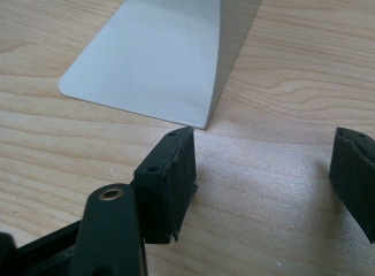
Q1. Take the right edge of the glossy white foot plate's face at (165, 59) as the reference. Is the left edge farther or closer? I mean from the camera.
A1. Farther

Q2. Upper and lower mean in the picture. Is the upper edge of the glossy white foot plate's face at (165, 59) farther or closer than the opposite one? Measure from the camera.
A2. Farther

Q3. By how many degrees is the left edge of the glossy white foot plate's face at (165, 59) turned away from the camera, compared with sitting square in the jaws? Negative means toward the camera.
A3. 0

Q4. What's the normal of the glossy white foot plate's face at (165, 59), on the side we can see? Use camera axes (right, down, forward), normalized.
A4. [-0.19, -0.48, -0.86]

